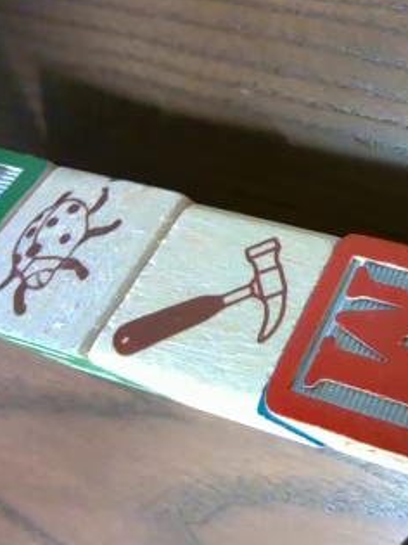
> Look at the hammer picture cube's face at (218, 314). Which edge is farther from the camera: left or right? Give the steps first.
Normal (right, down, forward): x=-0.53, y=-0.36, z=-0.76
Result: Left
